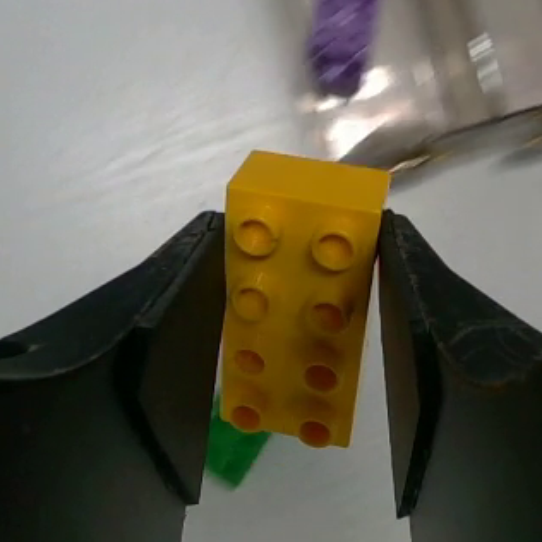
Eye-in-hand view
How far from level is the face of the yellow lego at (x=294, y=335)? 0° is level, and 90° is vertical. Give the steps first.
Normal (right, down, forward): (-0.21, 0.51, -0.83)
Up: (0.06, 0.03, -1.00)
Result: 33°
